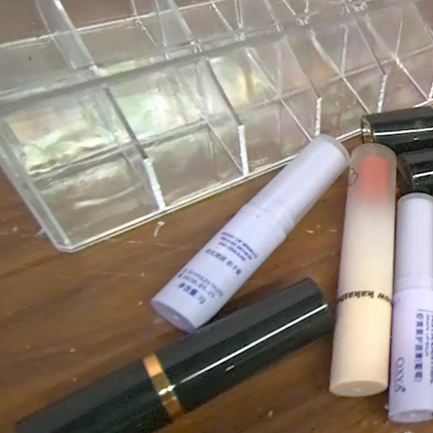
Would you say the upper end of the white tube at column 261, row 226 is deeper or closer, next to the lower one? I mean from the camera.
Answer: Deeper
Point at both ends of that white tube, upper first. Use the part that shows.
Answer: column 340, row 142 and column 170, row 323
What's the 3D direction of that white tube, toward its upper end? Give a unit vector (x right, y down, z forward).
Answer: [0.63, -0.66, 0.40]
